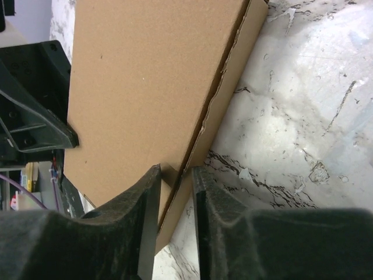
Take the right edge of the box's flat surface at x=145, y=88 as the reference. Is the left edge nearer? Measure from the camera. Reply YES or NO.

NO

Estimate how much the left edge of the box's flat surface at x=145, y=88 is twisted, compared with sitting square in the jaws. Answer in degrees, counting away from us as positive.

38

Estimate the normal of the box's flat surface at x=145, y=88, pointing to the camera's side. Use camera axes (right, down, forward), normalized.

[-0.60, 0.17, -0.78]

